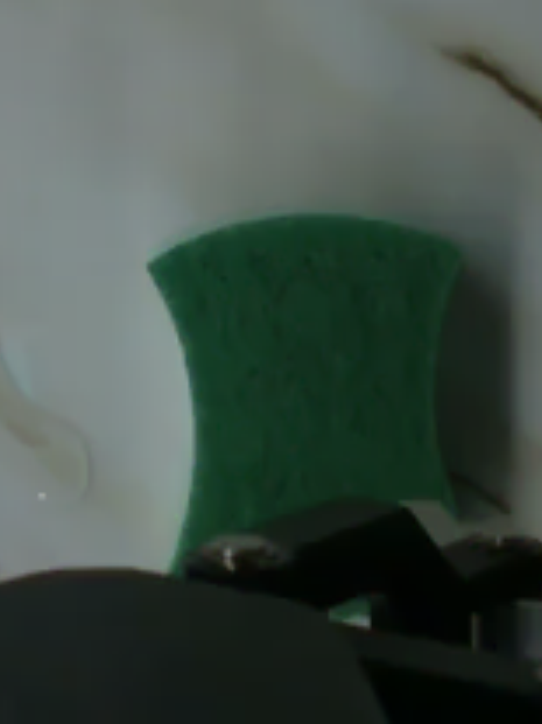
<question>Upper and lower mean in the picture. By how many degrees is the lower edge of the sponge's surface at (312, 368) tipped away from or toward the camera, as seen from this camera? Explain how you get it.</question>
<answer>Normal (right, down, forward): [0.10, 0.13, -0.99]
Result: away by 7°</answer>
